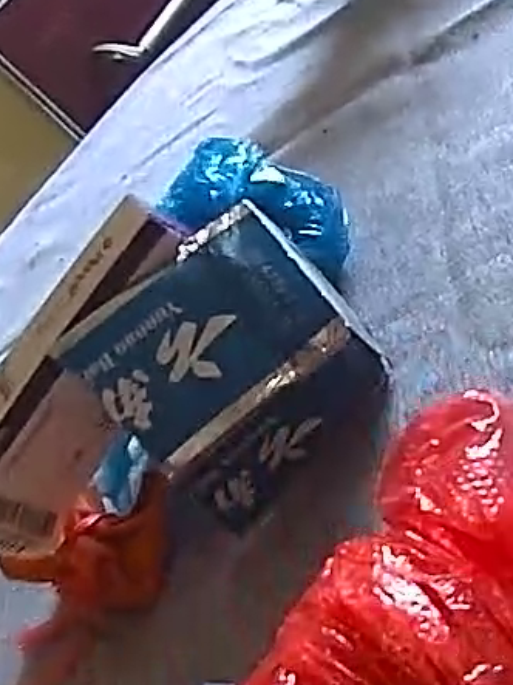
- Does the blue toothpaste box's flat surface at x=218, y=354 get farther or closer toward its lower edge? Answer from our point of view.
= Closer.
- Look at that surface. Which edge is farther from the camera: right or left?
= Left.
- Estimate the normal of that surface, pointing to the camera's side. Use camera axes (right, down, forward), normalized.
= x=-0.25, y=-0.22, z=-0.94
